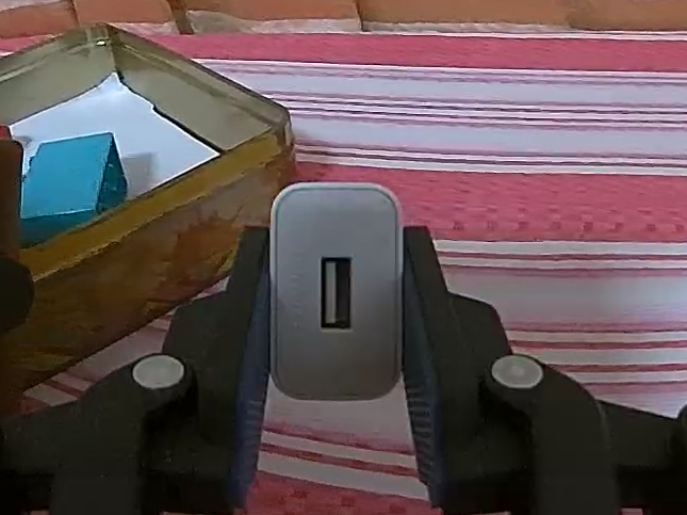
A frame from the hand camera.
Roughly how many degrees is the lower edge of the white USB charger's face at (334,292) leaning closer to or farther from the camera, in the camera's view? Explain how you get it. Normal (right, down, forward): [-0.03, 0.06, -1.00]
Result: 6 deg farther.
